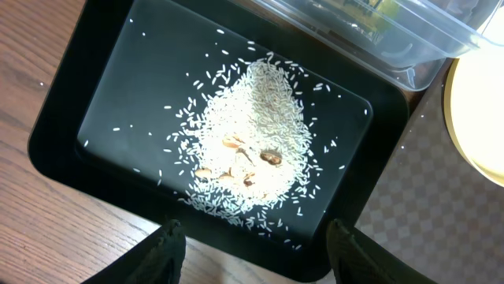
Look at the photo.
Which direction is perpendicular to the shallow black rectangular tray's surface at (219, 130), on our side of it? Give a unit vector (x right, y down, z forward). x=0.05, y=0.09, z=-0.99
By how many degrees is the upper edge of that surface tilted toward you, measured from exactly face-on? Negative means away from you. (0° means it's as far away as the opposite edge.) 3
